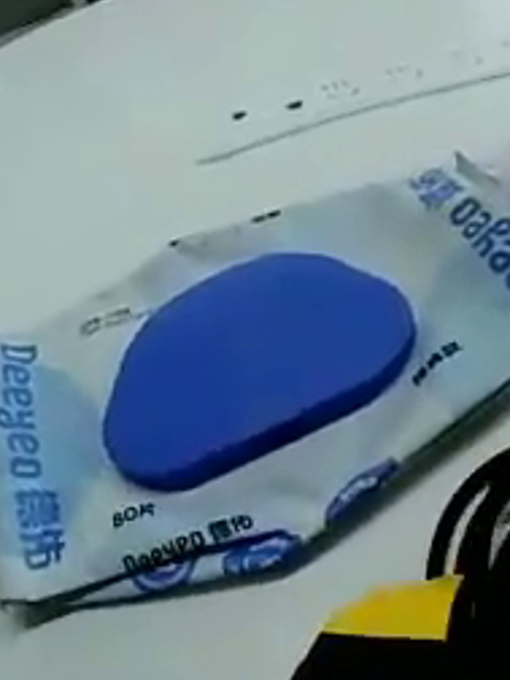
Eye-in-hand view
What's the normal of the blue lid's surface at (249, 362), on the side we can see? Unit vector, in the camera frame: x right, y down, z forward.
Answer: (-0.29, -0.59, -0.75)
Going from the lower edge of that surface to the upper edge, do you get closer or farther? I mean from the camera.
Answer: Farther
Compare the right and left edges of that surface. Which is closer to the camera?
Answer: The right edge
